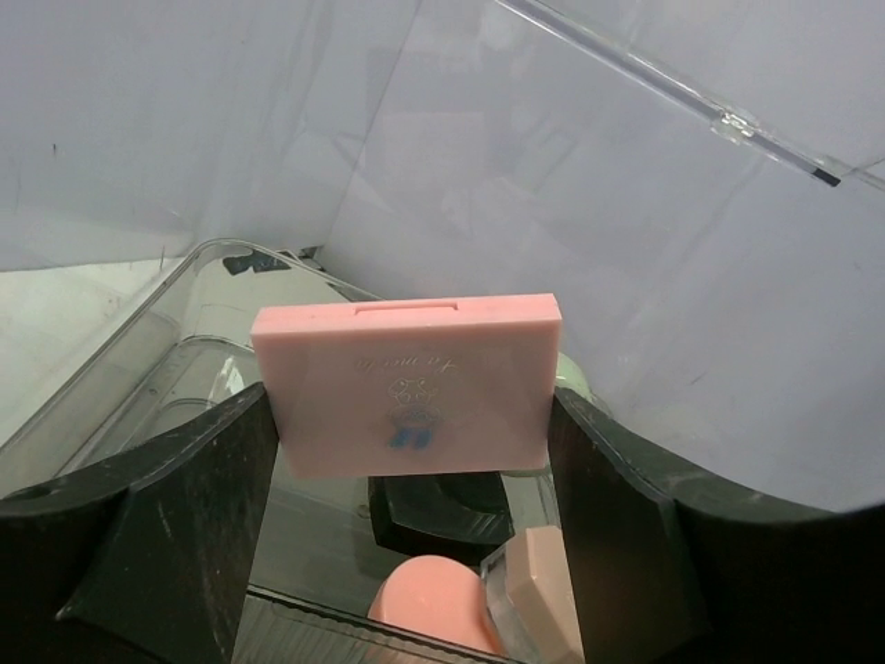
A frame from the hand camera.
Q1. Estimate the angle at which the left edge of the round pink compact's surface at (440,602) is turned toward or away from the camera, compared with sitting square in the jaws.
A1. Toward by 20 deg

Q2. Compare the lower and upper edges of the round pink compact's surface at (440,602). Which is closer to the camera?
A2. Lower

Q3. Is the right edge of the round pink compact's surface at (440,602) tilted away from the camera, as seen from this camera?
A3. Yes

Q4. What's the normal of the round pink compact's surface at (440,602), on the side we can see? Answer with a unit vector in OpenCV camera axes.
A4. [0.34, -0.81, -0.48]

